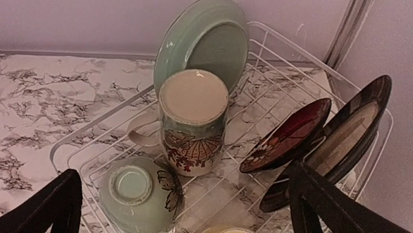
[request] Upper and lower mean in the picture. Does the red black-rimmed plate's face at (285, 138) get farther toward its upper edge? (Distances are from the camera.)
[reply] Yep.
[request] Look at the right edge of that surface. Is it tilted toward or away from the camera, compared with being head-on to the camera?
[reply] Toward.
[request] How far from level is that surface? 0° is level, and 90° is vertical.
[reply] 68°.
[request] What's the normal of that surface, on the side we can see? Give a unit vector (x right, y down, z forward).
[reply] (-0.63, -0.77, -0.01)
